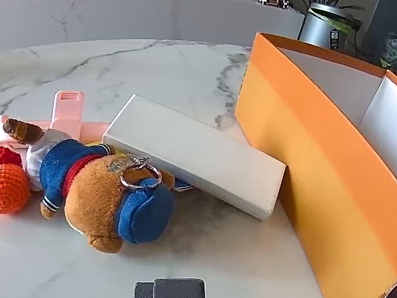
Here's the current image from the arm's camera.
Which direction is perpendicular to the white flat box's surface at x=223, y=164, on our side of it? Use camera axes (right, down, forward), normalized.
(0.27, -0.52, -0.81)
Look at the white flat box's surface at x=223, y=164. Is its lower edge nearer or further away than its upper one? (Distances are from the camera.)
Nearer.
